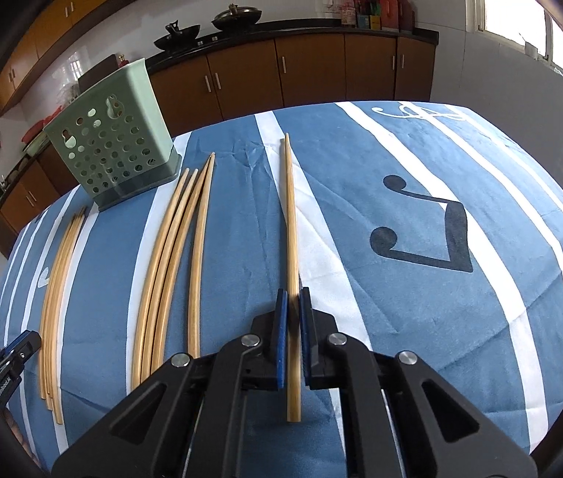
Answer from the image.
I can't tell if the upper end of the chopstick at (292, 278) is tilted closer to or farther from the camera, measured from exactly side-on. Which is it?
Farther.
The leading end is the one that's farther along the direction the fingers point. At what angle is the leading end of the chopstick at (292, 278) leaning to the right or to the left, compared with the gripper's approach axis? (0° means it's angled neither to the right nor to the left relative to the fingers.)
Left by 2°.
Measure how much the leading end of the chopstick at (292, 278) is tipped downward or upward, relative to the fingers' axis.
Up by 37°.
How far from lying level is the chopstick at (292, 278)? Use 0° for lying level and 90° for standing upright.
1°.
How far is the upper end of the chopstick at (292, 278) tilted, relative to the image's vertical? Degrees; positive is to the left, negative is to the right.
2
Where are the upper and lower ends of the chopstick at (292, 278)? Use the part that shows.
(288, 133) and (297, 421)
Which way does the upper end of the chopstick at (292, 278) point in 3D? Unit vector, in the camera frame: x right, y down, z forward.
(0.00, -0.78, 0.62)
